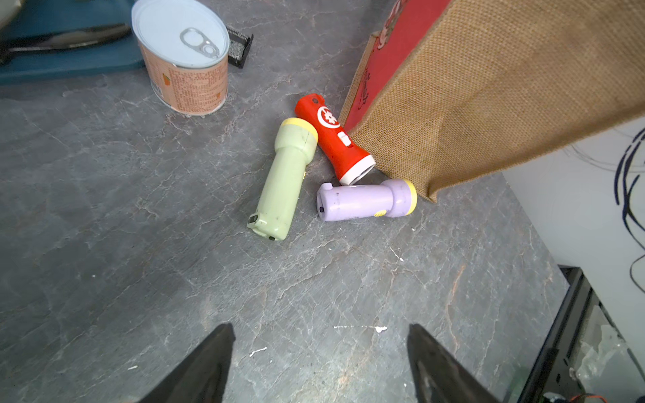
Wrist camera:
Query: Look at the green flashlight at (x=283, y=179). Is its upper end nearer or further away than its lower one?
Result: Further away
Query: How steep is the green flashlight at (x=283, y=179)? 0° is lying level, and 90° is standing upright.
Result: 4°
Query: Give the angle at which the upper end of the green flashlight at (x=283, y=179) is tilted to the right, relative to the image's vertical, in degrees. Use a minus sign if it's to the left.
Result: 17
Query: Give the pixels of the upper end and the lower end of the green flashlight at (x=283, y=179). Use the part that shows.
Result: (x=302, y=119) and (x=265, y=237)
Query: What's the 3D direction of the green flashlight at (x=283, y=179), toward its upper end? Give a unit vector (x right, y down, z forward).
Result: [0.23, -0.90, 0.36]
